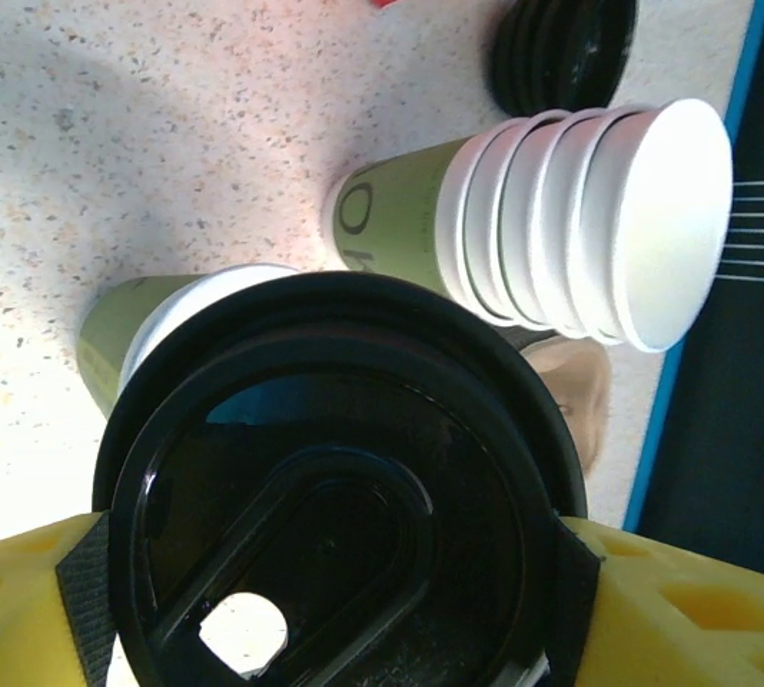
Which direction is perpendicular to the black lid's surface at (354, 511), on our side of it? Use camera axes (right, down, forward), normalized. (0.04, 0.07, -1.00)
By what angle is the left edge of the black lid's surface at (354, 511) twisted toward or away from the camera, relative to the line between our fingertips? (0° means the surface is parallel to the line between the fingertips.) 3 deg away
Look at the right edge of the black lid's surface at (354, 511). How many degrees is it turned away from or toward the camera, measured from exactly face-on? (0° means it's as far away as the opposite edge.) 0 deg
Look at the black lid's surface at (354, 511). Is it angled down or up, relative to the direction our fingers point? Up
